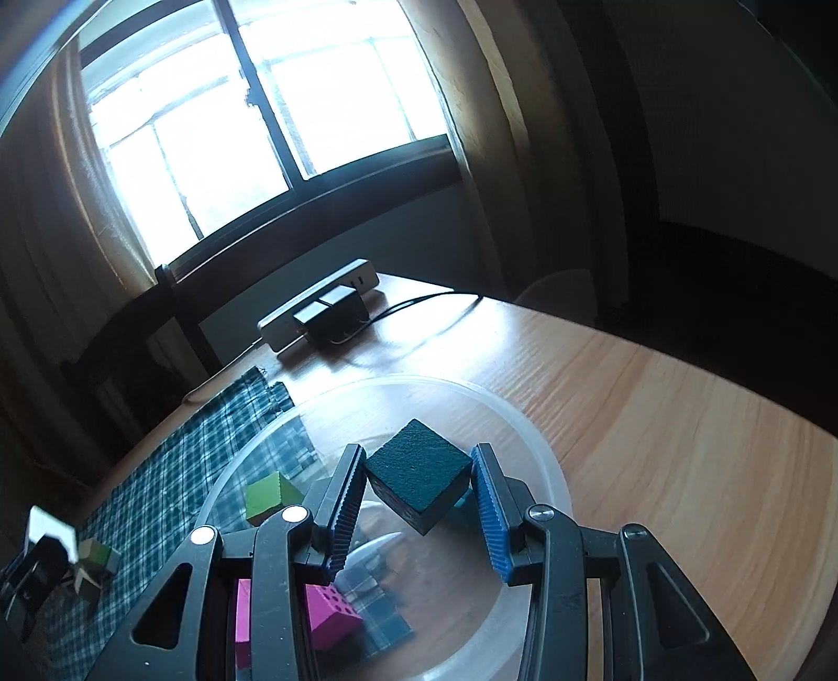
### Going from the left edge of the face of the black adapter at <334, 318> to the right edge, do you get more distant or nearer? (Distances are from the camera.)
More distant

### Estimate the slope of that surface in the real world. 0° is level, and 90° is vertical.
78°

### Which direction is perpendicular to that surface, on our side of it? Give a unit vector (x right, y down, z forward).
x=0.50, y=0.07, z=-0.86

